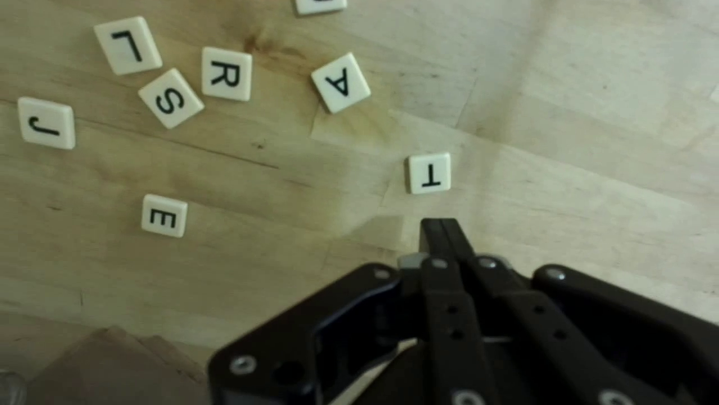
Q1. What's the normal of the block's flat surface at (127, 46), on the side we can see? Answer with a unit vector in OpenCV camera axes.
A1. [0.07, 0.45, -0.89]

